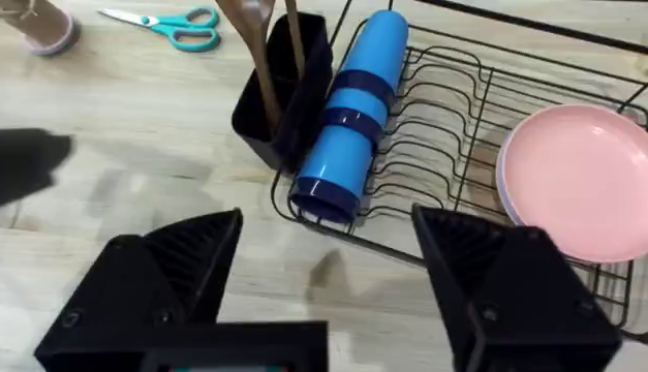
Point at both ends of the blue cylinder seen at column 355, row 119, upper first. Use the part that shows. column 390, row 11 and column 323, row 218
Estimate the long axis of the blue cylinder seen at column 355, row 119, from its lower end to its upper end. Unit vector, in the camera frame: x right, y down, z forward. [0.30, -0.91, 0.28]
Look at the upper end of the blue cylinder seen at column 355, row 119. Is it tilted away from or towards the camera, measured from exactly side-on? Away.
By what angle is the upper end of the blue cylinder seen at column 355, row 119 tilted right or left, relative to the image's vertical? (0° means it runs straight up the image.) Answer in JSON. {"direction": "right", "degrees": 18}
